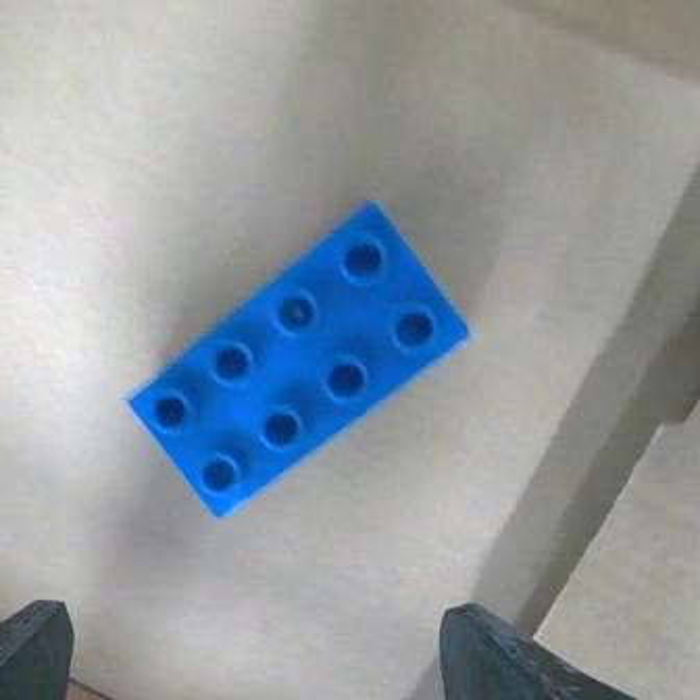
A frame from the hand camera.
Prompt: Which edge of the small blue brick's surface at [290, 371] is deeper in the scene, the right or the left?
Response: the left edge

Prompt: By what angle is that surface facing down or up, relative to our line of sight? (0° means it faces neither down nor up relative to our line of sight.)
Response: 2° down

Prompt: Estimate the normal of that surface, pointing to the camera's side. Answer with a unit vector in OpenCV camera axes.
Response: [-0.08, 0.02, -1.00]

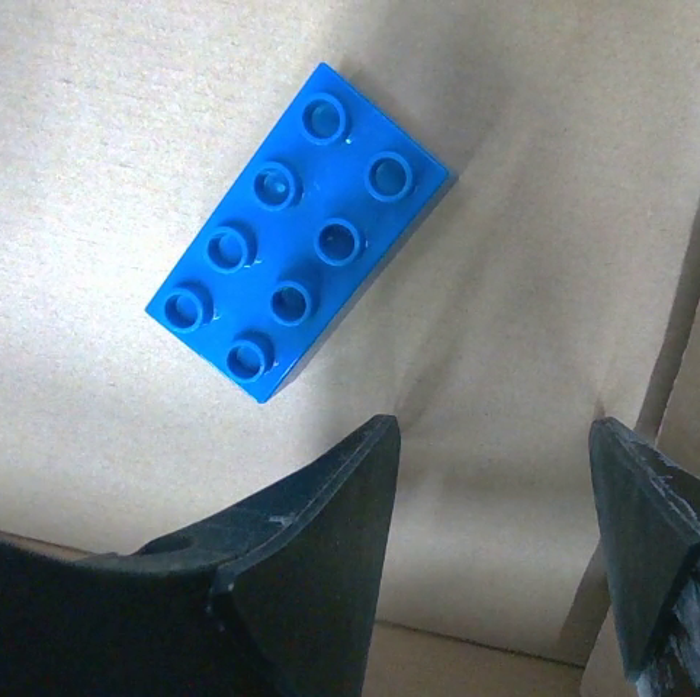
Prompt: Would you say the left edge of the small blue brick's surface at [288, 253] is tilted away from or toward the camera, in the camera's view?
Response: away from the camera

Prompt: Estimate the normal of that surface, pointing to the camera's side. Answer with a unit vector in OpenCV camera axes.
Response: [-0.21, 0.21, -0.95]

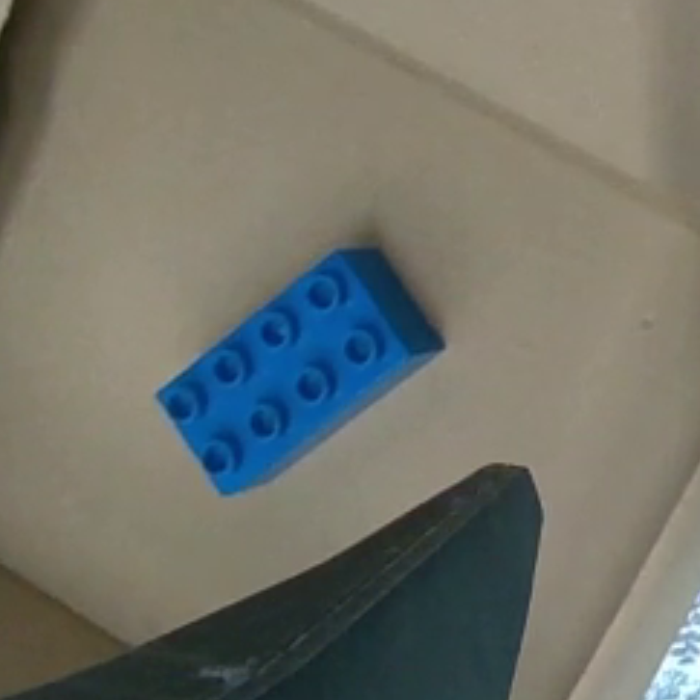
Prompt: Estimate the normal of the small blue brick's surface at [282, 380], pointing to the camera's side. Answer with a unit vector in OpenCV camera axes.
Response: [-0.53, 0.07, -0.85]

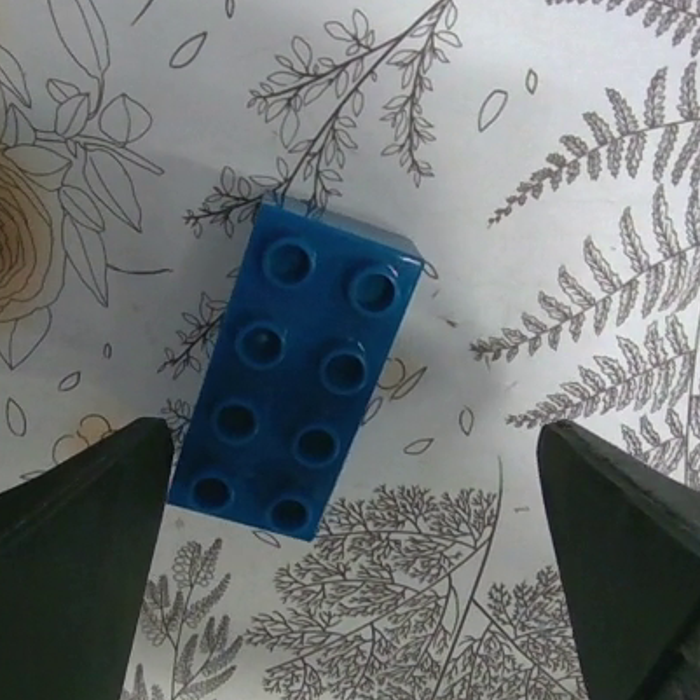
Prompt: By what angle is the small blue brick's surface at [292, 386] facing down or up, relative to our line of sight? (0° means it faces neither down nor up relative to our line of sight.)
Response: 21° down

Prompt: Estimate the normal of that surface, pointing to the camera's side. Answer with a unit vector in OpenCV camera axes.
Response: [0.06, 0.31, -0.95]

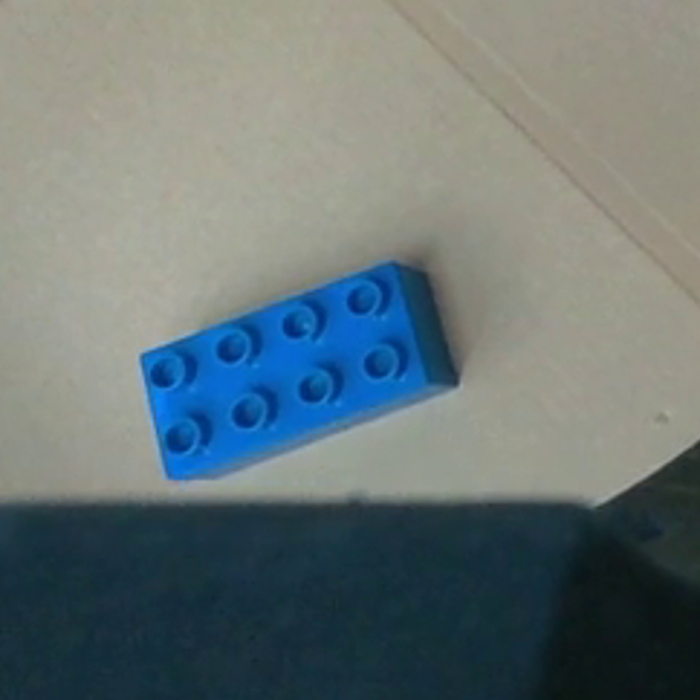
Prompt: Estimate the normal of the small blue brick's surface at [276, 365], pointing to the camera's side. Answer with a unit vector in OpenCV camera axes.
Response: [-0.40, -0.12, -0.91]

